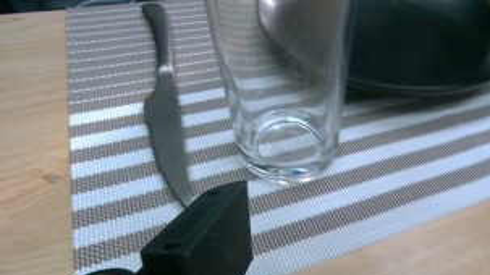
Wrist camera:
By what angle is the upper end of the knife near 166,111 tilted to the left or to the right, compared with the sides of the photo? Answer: to the left by 4 degrees
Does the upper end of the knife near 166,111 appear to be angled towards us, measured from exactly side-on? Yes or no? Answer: no
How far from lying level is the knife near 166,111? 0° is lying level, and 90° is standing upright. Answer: 1 degree
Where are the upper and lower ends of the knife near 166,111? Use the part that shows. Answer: 159,4 and 173,206
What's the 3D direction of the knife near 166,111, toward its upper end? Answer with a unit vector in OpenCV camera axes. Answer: [-0.15, -0.66, 0.73]
